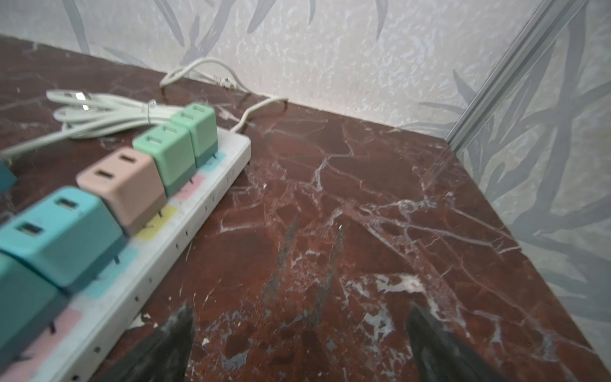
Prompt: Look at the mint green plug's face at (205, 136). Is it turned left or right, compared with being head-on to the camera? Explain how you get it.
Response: Normal (right, down, forward): x=0.95, y=0.29, z=-0.09
Result: right

